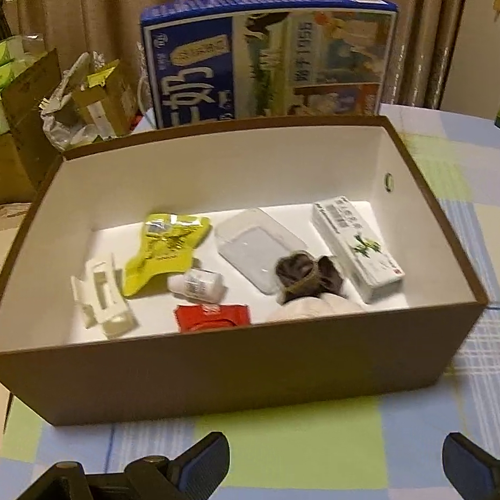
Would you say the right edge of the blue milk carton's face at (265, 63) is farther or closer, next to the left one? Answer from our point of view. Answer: Farther.
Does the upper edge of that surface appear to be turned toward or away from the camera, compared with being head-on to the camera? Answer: Toward.
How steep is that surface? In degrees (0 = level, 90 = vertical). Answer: 89°.
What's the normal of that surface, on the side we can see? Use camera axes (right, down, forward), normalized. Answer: x=0.24, y=0.68, z=-0.69
